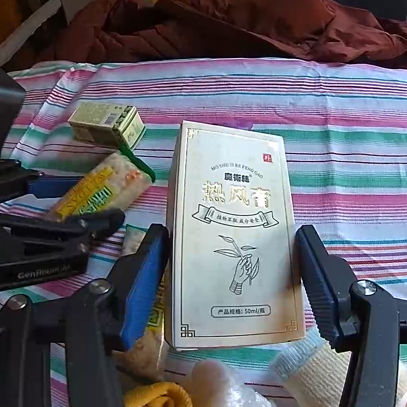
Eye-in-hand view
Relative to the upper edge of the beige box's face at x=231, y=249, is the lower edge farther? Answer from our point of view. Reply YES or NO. NO
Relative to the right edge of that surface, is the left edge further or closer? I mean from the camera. Closer
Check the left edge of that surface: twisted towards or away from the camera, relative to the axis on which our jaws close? Towards
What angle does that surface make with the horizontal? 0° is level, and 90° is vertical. 23°
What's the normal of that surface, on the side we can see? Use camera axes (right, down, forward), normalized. (0.18, -0.34, -0.92)
